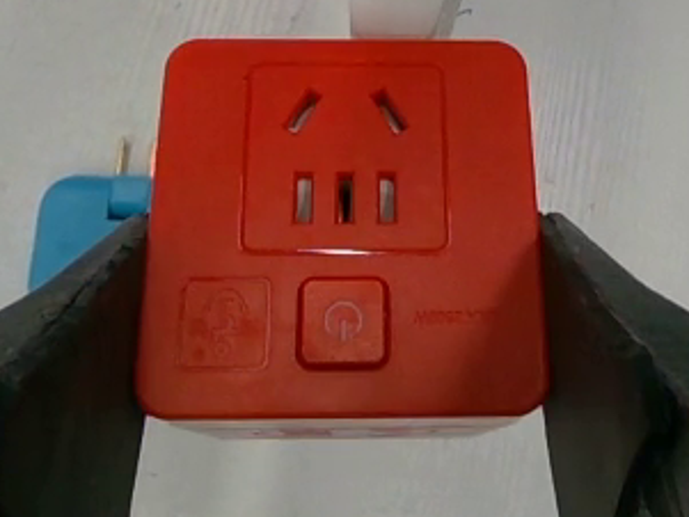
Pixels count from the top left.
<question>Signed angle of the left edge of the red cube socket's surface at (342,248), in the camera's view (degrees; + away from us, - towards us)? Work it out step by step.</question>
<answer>Normal (right, down, forward): (-0.02, -0.22, -0.97)
Result: 2</answer>
